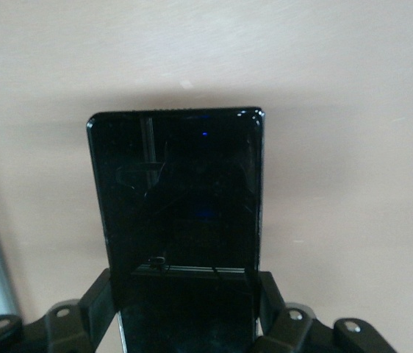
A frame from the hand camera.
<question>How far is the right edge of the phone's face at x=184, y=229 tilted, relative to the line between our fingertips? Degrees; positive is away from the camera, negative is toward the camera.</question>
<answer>-4</answer>
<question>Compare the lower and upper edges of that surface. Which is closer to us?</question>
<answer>the upper edge</answer>
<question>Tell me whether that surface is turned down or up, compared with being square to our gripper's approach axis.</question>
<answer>down</answer>
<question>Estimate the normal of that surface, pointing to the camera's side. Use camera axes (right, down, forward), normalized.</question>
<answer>x=-0.07, y=0.31, z=-0.95</answer>
